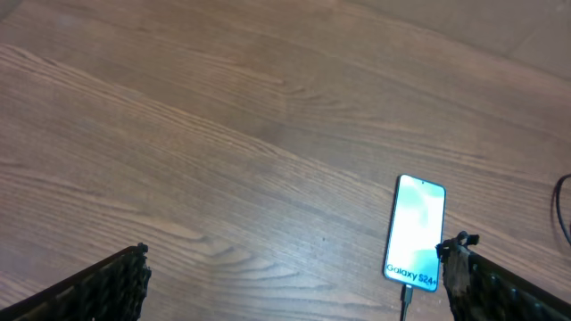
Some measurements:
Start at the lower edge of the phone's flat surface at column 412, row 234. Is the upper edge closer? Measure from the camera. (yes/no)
No.

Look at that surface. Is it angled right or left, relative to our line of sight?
Right.

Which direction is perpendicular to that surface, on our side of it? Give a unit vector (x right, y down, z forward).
x=0.10, y=-0.37, z=-0.92

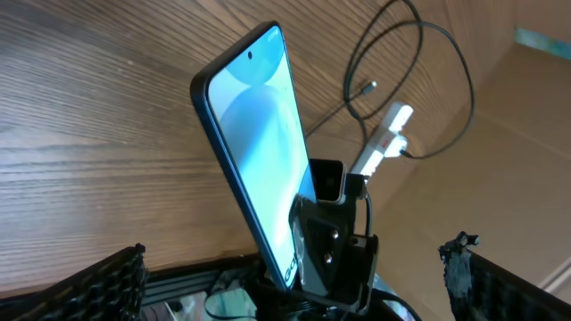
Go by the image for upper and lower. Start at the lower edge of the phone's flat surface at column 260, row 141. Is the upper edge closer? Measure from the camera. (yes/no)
Yes.

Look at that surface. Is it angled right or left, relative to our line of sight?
Right.

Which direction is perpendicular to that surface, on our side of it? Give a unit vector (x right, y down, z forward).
x=0.89, y=0.11, z=-0.44

